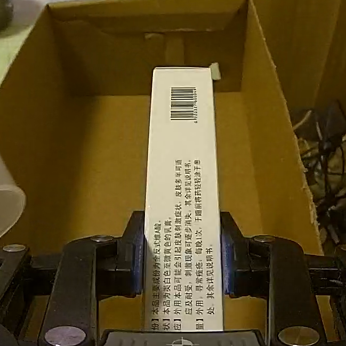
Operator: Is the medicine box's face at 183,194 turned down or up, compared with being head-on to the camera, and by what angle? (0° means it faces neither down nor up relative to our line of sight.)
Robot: up by 24°
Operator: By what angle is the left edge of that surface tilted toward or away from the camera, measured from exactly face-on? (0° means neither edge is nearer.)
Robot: away by 1°
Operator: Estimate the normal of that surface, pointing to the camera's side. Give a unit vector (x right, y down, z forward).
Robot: (-0.03, -0.46, -0.89)
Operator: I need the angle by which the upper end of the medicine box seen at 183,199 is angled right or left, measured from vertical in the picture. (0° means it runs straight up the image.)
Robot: 0°
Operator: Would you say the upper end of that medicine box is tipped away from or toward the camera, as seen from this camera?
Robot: away
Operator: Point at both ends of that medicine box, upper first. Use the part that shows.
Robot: 183,67 and 184,331
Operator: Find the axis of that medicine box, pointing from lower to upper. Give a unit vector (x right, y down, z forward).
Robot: (0.01, -0.89, 0.47)
